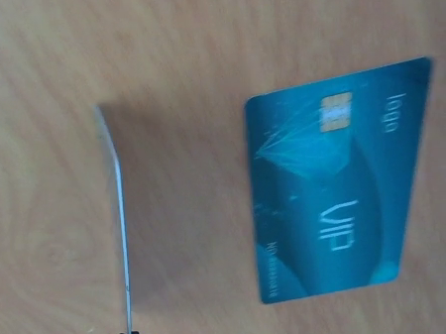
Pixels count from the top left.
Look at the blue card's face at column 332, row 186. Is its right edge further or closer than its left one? Further.
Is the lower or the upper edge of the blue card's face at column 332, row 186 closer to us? The upper edge.
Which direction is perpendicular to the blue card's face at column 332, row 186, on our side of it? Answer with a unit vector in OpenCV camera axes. [0.23, 0.41, -0.88]
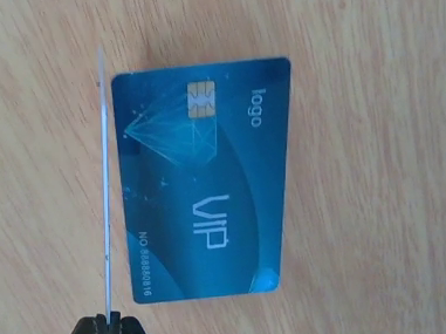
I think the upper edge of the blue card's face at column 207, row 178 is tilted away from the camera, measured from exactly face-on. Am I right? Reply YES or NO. NO
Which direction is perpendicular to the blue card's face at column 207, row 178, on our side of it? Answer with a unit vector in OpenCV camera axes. [0.24, 0.38, -0.89]
